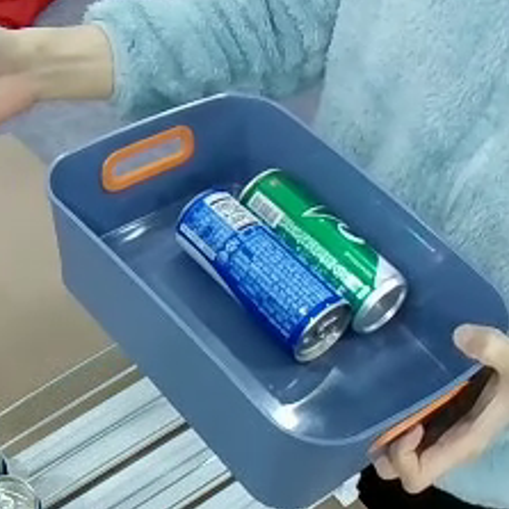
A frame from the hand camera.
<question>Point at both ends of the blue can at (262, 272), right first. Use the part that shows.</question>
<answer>(335, 342) and (187, 205)</answer>
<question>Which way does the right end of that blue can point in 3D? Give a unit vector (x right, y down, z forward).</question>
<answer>[0.65, 0.60, -0.47]</answer>
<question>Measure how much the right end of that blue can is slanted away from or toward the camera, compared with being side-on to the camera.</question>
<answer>Toward by 27°</answer>
